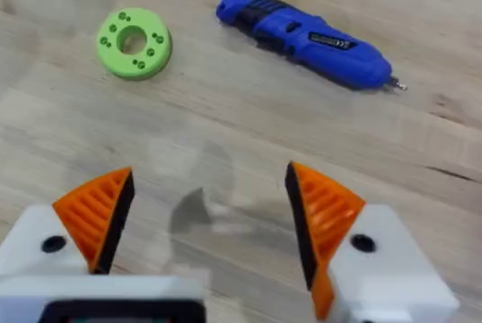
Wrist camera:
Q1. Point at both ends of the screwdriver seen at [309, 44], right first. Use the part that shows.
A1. [407, 86] and [218, 5]

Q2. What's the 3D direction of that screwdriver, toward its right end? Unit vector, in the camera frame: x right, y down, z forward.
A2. [0.88, 0.46, -0.06]

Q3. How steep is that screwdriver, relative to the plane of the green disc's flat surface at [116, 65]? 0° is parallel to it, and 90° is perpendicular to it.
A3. 3°.

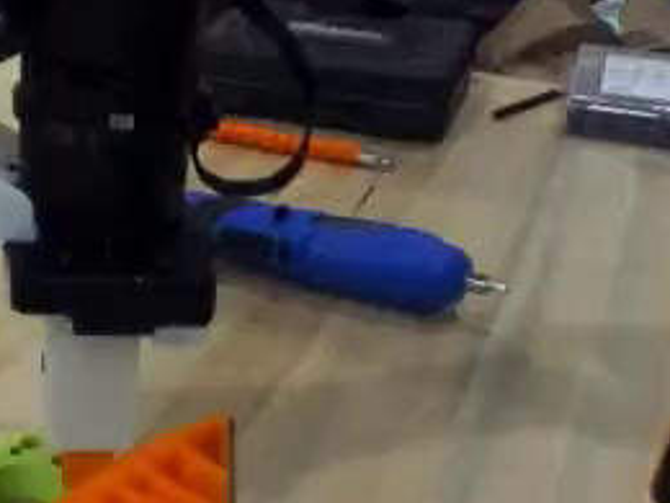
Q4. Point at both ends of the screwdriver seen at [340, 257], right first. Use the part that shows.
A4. [502, 294] and [183, 220]

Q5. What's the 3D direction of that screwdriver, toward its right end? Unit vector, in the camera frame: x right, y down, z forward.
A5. [0.93, 0.22, -0.30]

